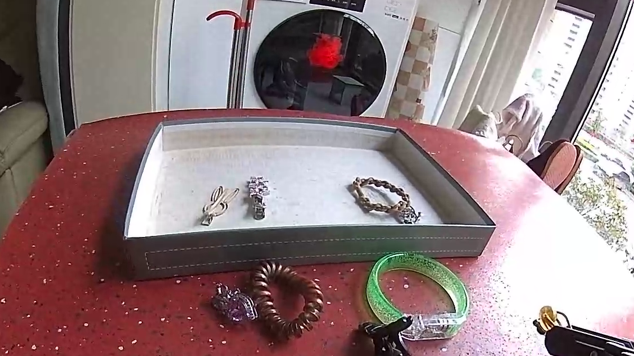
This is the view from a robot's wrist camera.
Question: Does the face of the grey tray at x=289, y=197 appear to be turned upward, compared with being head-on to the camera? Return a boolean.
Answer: true

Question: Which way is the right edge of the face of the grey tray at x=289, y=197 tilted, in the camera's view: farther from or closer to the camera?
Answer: farther

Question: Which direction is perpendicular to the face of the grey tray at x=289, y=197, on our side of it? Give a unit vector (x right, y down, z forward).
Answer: [0.14, -0.87, -0.46]

